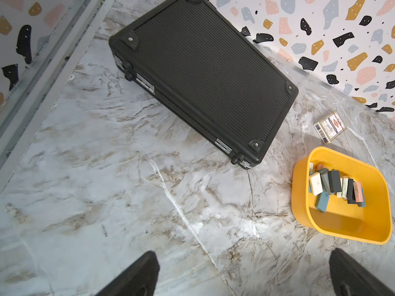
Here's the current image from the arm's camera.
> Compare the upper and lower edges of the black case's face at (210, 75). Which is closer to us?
The lower edge.
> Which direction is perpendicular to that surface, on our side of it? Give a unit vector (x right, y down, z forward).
x=0.11, y=-0.30, z=-0.95
